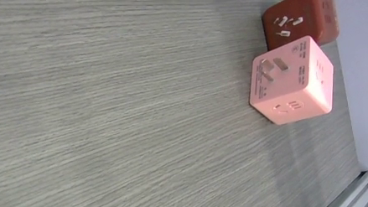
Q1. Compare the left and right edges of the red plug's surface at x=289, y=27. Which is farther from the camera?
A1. left

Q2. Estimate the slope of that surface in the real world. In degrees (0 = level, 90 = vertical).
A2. 89°

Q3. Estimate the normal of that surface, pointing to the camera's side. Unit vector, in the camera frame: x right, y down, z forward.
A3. x=-0.60, y=0.02, z=-0.80

